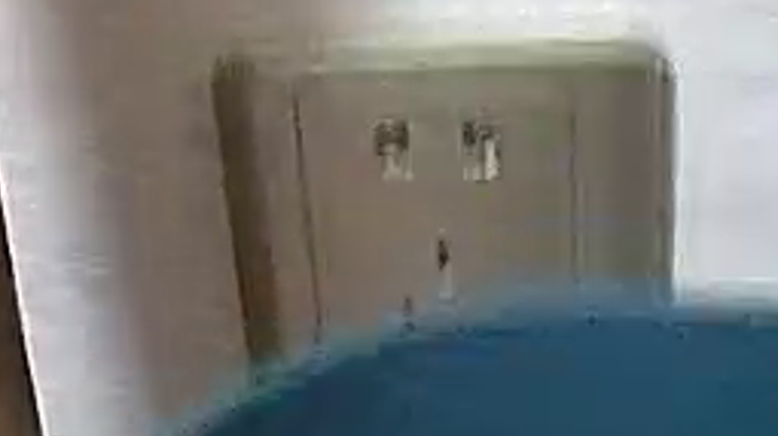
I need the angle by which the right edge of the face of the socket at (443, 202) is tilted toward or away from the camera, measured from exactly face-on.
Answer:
toward by 2 degrees
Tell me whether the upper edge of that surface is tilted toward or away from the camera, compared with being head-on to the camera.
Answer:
toward
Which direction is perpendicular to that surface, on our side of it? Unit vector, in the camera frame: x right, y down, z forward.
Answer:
x=-0.05, y=0.47, z=-0.88
